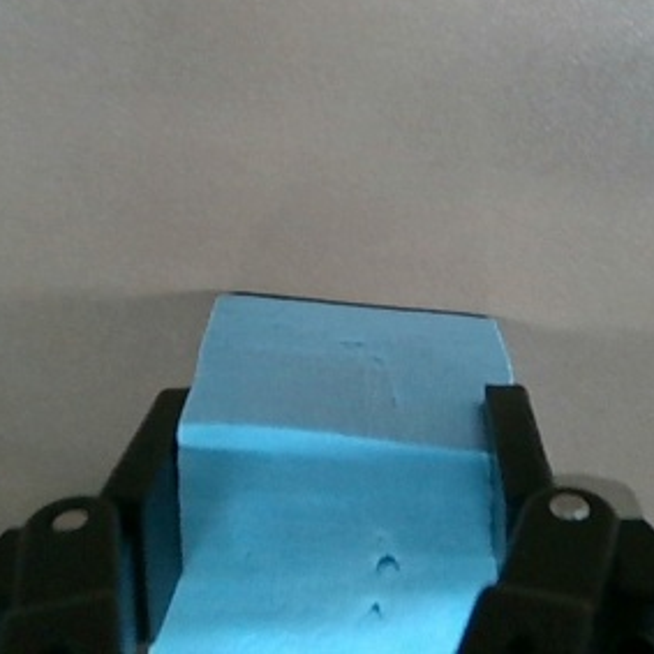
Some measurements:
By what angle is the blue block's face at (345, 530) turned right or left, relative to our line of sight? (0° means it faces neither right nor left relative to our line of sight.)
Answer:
0 degrees.
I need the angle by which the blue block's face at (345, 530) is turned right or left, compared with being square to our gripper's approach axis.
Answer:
Right by 2 degrees.
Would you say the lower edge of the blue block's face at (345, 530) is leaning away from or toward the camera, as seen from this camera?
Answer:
Away from the camera.
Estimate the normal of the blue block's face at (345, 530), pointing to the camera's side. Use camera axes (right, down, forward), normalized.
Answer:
(-0.03, 0.33, -0.94)
